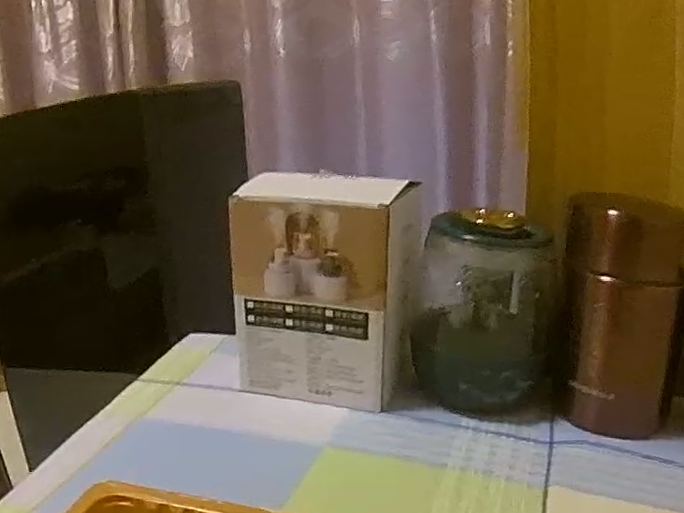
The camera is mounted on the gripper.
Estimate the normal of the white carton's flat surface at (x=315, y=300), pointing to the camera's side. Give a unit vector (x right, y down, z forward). (-0.30, 0.24, -0.92)
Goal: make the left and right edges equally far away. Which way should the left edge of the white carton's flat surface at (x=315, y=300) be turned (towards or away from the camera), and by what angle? Turn it 20° towards the camera.
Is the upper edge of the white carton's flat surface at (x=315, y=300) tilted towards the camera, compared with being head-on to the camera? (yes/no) Yes.
